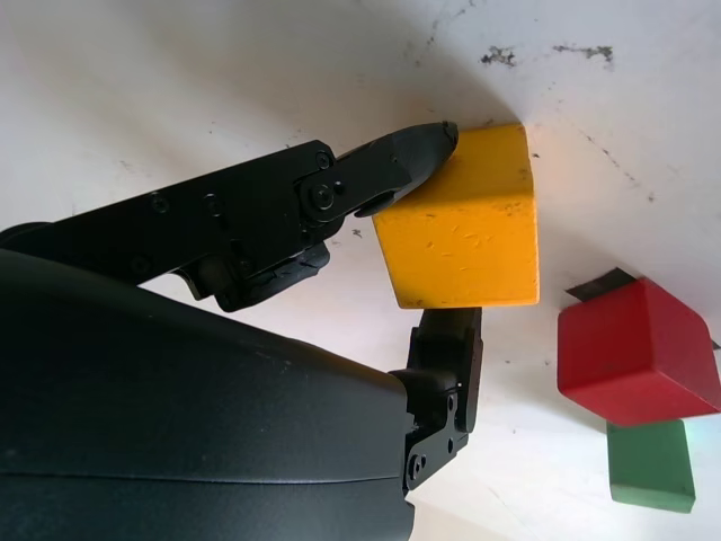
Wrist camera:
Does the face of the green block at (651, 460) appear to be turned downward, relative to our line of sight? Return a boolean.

false

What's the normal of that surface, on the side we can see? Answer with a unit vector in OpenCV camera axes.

(-0.37, -0.61, -0.70)

